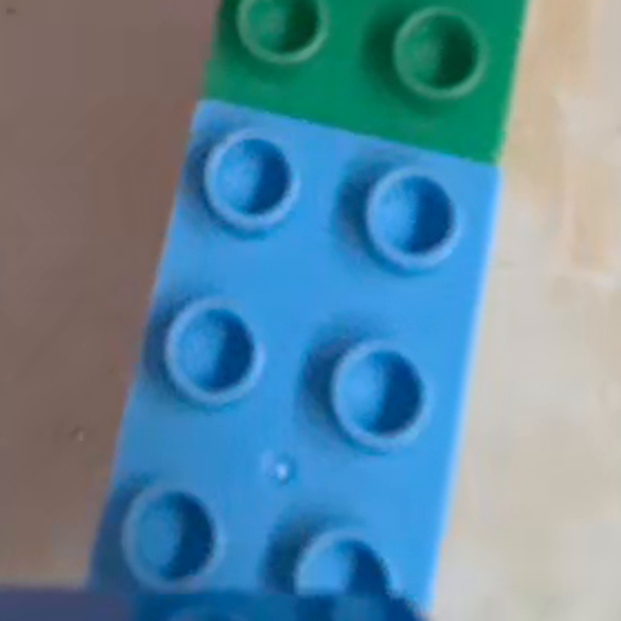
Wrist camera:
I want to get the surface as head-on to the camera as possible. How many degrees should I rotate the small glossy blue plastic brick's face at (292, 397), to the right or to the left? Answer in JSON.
{"turn": "right", "degrees": 1}

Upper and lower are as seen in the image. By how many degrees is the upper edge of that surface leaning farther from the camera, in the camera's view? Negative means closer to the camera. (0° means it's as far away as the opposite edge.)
5

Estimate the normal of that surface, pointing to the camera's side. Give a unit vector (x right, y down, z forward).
x=-0.01, y=-0.14, z=-0.99

